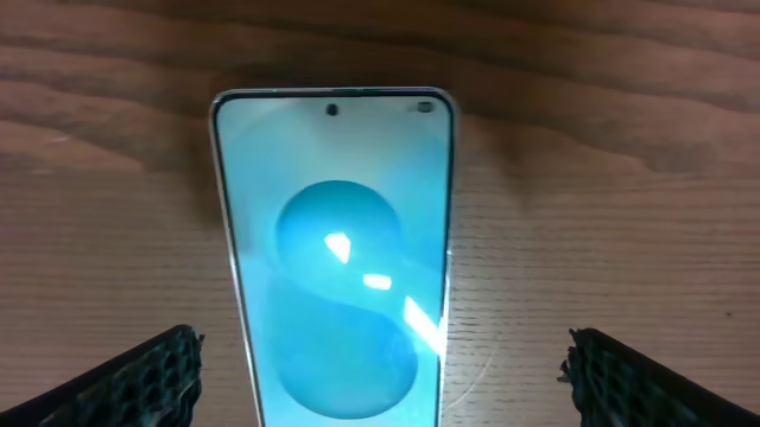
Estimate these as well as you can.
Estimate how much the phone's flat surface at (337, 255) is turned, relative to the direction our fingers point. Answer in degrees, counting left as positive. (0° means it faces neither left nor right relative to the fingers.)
-1
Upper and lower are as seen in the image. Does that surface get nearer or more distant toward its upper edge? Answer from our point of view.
Nearer
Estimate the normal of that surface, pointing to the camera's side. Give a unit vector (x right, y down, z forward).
[0.00, 0.34, -0.94]
